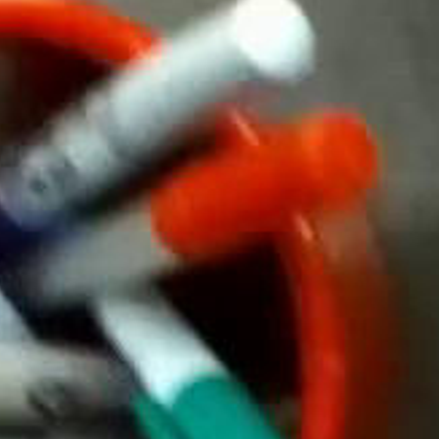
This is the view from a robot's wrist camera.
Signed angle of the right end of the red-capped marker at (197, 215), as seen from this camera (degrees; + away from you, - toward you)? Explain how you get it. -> Ends: right (372, 136); left (20, 295)
Axis, left to right (right, down, forward): [0.59, -0.27, -0.76]
Result: -51
